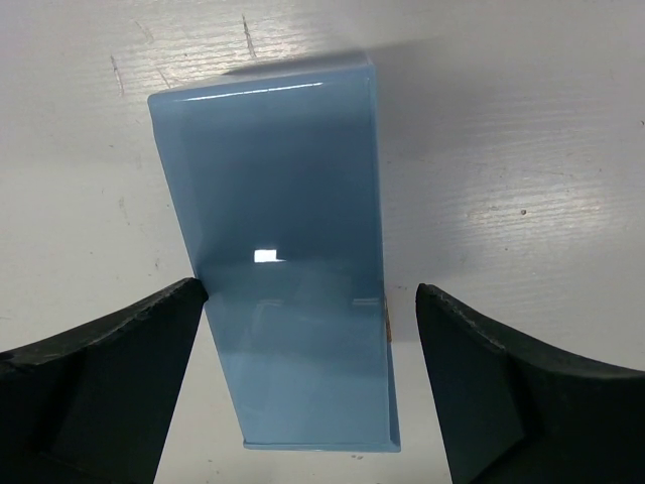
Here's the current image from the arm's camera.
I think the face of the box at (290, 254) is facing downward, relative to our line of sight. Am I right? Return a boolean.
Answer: True
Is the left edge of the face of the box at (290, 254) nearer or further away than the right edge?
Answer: Further away.
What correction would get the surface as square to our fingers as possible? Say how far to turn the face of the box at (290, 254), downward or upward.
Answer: Turn it 24° downward.
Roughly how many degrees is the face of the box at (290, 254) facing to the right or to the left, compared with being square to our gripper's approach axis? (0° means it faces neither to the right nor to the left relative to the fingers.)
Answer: 5° to the left.
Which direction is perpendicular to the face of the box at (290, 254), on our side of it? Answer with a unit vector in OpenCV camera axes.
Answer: x=-0.09, y=0.44, z=-0.89
